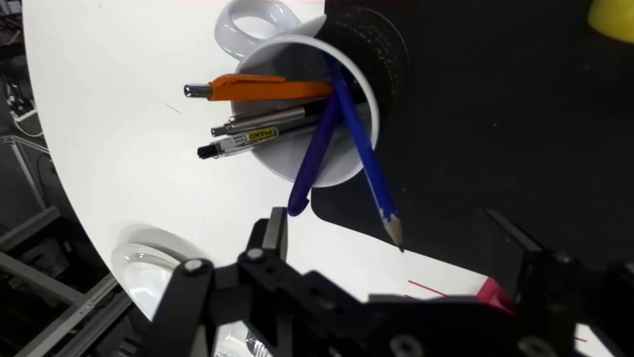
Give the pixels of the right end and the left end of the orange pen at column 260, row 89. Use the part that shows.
column 332, row 89 and column 184, row 89

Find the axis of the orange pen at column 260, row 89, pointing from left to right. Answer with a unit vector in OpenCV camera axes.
x=0.79, y=-0.15, z=0.60

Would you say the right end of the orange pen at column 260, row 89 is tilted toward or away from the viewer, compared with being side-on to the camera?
away

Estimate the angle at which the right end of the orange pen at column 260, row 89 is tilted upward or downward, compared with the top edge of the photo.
0 degrees

